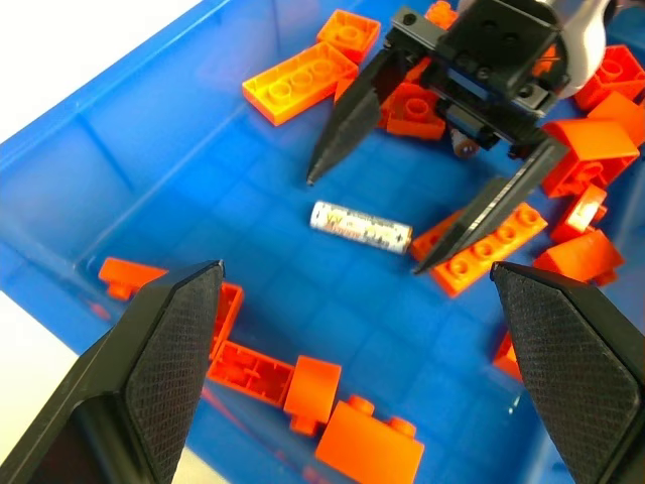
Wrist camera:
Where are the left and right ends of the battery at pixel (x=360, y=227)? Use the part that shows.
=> (x=312, y=213) and (x=410, y=242)
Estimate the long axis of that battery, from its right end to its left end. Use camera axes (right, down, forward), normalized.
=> x=-0.93, y=-0.30, z=0.20
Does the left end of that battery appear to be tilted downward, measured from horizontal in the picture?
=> No.
